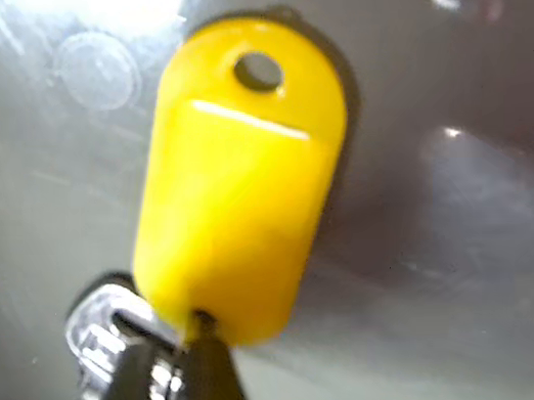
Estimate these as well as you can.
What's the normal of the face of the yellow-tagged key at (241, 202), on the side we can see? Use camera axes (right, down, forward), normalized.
x=-0.15, y=0.65, z=-0.75
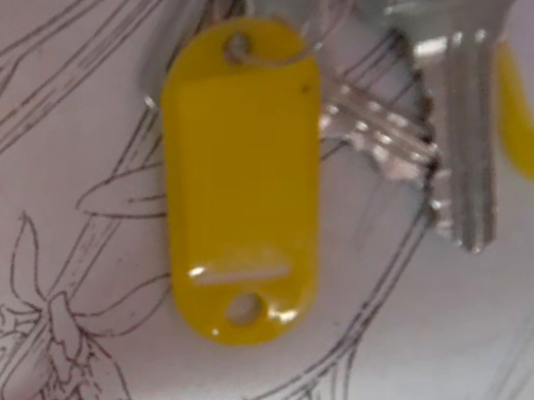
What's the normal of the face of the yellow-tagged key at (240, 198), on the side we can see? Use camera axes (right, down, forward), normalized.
x=0.27, y=0.27, z=-0.93
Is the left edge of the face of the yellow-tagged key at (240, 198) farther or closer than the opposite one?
closer
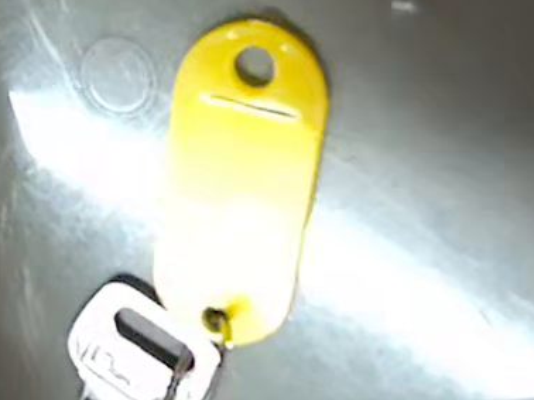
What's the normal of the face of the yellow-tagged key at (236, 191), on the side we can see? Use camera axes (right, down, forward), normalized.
x=-0.18, y=0.41, z=-0.89
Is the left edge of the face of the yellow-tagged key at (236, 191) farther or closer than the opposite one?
farther
